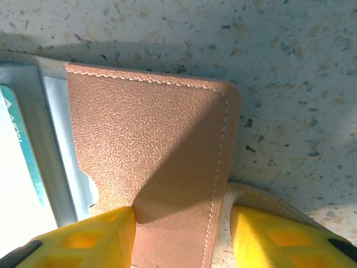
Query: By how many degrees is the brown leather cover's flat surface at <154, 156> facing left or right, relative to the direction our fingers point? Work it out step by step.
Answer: Normal (right, down, forward): [-0.25, 0.40, -0.88]
Fingers: [0.01, -0.43, 0.90]
Result: left by 14 degrees
